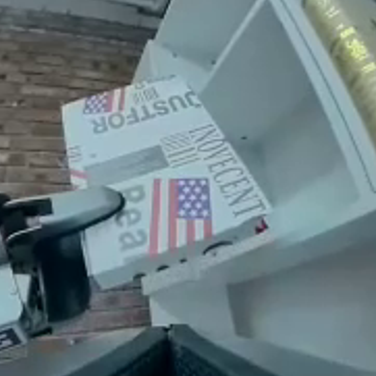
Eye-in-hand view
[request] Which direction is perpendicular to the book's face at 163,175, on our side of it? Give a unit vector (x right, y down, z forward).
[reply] x=-0.03, y=-0.55, z=-0.84
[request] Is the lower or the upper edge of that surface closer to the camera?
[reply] Lower.
